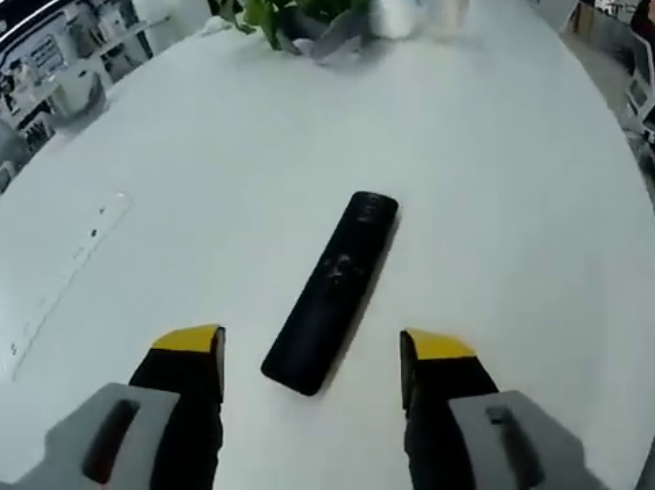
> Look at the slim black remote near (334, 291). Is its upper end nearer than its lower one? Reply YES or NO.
NO
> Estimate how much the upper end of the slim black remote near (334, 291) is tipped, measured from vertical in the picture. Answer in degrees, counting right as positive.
27
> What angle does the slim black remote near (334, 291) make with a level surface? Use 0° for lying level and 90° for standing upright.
1°
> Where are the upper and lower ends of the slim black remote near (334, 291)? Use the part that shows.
(379, 193) and (283, 384)
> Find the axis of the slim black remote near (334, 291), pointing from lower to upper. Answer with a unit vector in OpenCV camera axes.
[0.43, -0.82, 0.38]
